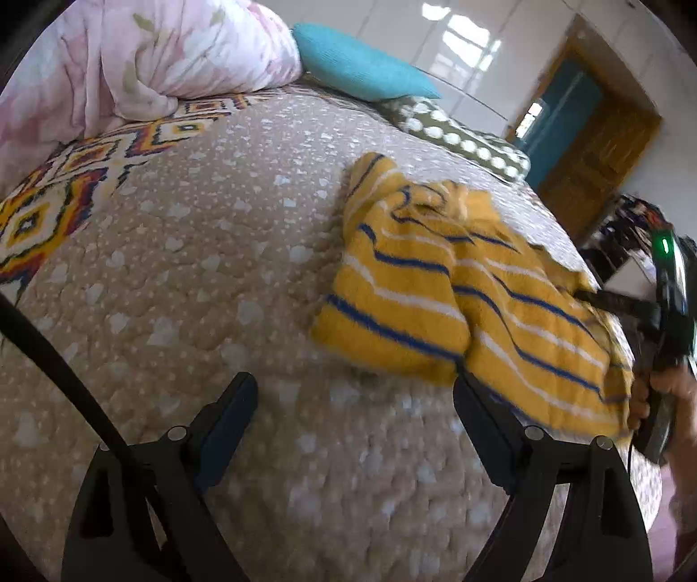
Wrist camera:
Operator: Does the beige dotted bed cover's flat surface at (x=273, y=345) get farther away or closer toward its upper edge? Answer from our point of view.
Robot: Farther away.
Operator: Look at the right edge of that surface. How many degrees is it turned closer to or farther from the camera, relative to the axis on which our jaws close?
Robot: Farther by 21°.
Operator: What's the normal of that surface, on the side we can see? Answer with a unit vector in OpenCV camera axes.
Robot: (0.34, -0.62, -0.70)
